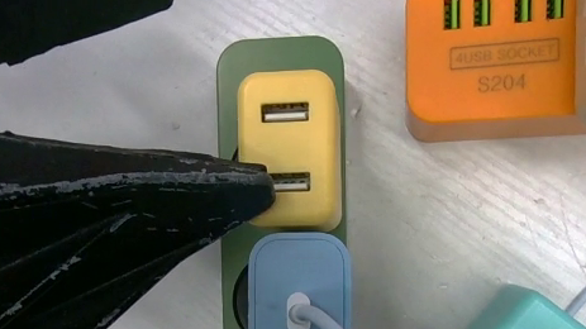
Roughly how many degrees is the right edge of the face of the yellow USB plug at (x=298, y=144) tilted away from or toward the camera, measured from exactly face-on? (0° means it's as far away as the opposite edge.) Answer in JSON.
{"direction": "toward", "degrees": 7}

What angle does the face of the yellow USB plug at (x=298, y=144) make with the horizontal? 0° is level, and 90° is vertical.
7°

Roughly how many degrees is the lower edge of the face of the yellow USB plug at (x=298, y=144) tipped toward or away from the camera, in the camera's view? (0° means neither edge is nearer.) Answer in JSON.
{"direction": "toward", "degrees": 12}

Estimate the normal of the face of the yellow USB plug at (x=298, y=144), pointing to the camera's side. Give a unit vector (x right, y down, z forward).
x=-0.12, y=-0.17, z=-0.98

